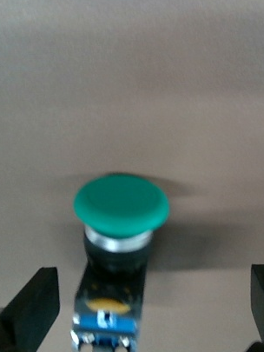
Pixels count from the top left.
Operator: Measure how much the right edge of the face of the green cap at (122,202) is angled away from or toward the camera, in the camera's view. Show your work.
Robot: Normal (right, down, forward): [0.11, -0.78, -0.61]
Result: 7 degrees away
